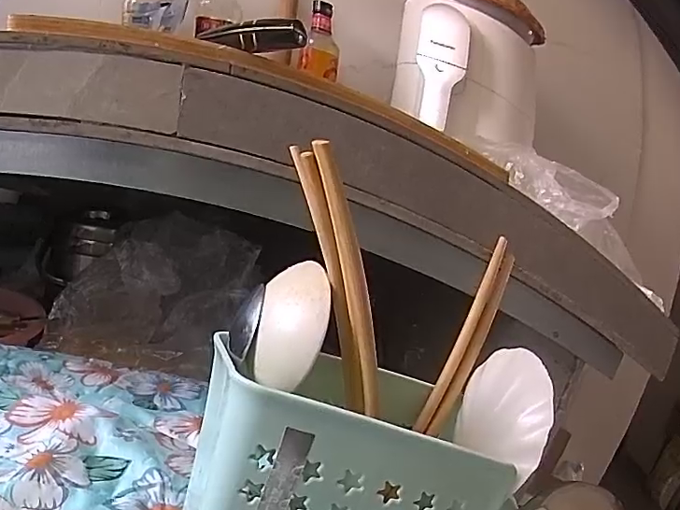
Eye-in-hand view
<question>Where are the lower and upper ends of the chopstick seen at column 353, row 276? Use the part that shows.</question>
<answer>column 372, row 417 and column 319, row 139</answer>
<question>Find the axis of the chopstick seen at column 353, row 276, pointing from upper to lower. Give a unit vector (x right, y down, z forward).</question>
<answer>x=0.14, y=0.97, z=0.21</answer>
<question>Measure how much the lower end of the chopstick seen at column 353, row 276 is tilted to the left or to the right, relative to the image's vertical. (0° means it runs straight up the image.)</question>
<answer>to the right by 11 deg</answer>
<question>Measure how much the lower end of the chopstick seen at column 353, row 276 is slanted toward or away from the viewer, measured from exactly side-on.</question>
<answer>away from the viewer by 15 deg</answer>
